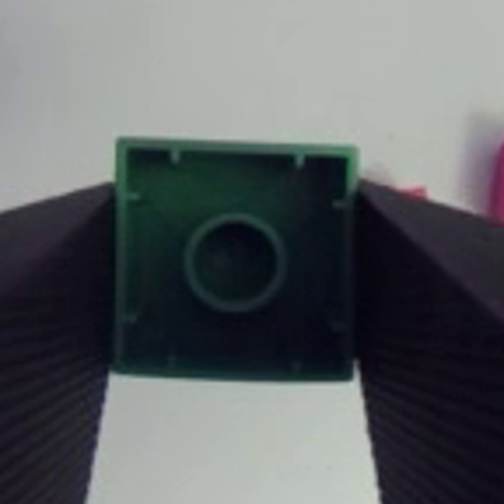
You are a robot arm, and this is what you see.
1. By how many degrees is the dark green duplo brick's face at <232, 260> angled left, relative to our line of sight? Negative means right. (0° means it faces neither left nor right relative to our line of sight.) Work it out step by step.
Normal (right, down, forward): (0.00, 0.16, -0.99)
Result: 2
